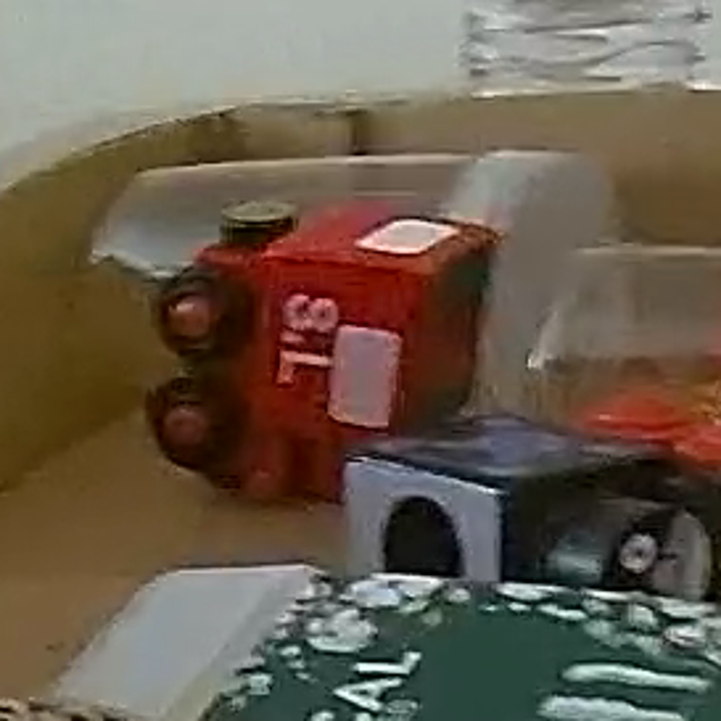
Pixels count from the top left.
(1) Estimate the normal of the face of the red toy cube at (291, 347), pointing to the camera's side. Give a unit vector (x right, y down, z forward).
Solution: x=-0.49, y=0.27, z=-0.83
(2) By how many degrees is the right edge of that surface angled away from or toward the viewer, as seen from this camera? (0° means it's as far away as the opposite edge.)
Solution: Toward the viewer by 32°
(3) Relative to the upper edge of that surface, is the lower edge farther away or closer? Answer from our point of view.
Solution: Farther away
